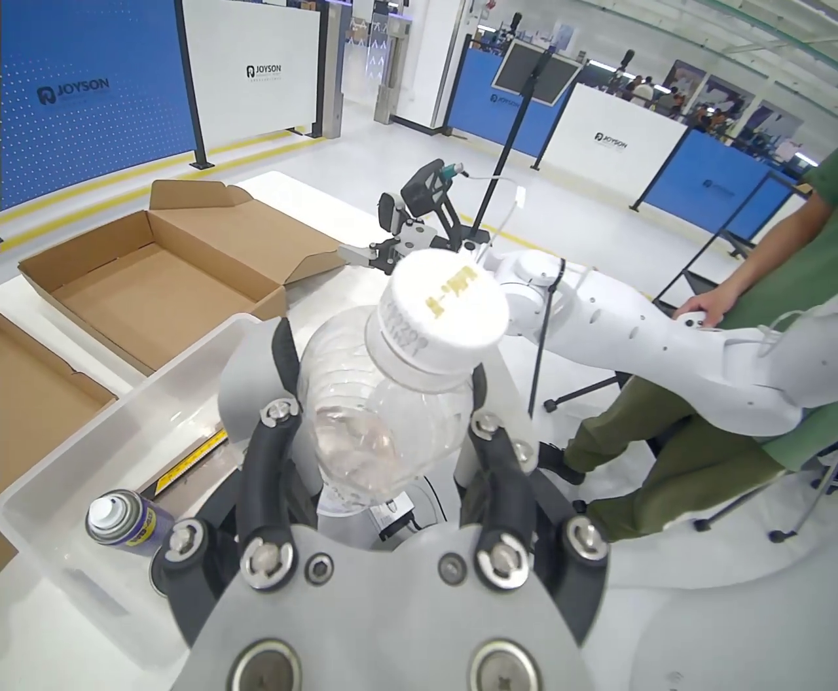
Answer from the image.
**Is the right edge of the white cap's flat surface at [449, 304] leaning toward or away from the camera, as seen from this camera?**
away from the camera

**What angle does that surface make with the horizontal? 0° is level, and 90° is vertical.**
13°

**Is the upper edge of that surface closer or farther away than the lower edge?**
farther away

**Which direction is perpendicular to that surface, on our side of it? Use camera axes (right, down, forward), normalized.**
(0.27, -0.44, -0.86)

